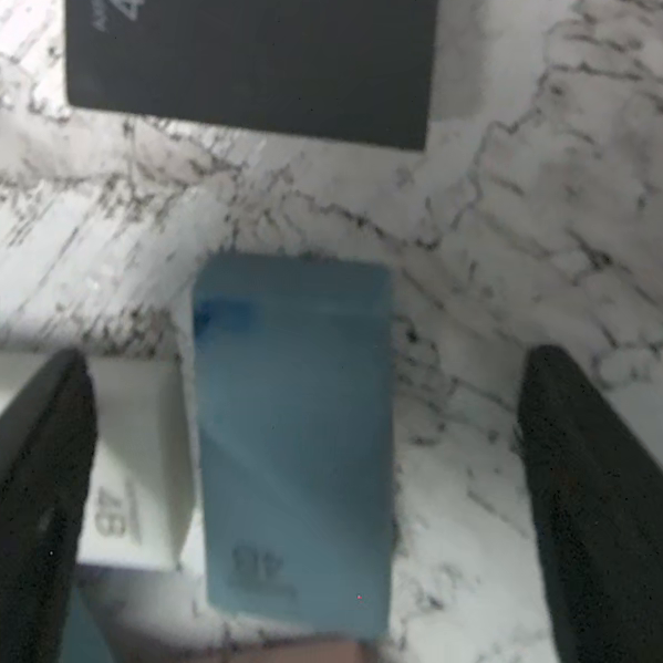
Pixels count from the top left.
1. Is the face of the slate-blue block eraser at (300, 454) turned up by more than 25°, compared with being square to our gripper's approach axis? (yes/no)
no
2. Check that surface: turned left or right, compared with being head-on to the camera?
left
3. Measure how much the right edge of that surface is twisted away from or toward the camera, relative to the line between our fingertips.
toward the camera by 8°
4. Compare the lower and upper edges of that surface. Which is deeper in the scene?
the lower edge
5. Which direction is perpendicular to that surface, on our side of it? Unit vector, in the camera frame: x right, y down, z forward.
x=-0.13, y=0.58, z=-0.80
